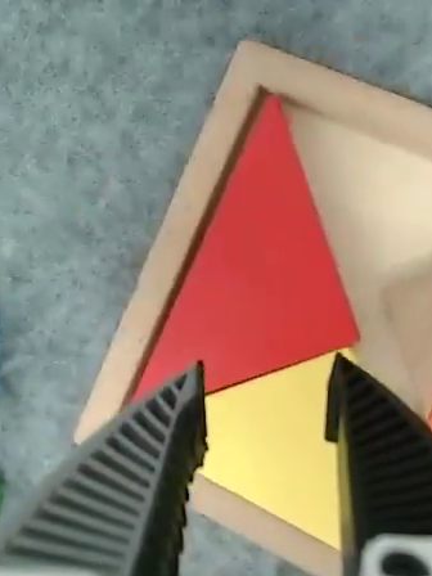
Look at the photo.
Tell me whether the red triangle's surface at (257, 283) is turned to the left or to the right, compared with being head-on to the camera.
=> to the left
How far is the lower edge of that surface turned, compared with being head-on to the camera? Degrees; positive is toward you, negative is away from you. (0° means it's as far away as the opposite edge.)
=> 3
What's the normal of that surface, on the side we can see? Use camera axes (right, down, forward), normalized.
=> (-0.29, -0.05, -0.96)
